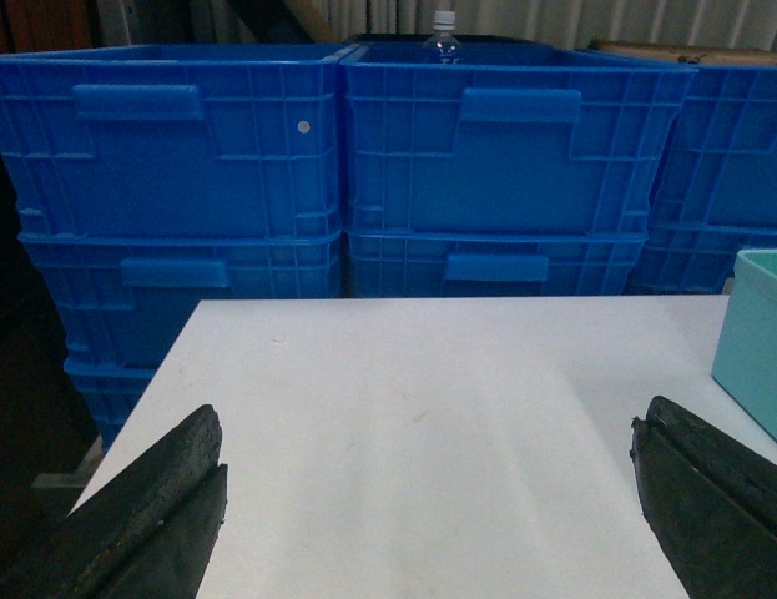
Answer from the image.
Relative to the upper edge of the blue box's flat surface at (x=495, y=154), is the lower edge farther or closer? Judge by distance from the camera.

Farther.

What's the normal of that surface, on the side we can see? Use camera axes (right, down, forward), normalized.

x=0.01, y=0.53, z=-0.85

